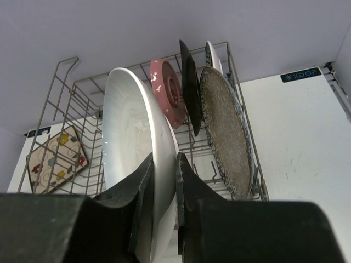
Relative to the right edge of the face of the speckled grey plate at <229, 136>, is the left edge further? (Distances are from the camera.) Yep.
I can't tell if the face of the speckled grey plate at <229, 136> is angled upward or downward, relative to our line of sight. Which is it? Down.
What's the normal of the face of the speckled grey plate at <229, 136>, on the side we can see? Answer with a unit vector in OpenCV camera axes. (-0.97, 0.24, -0.04)
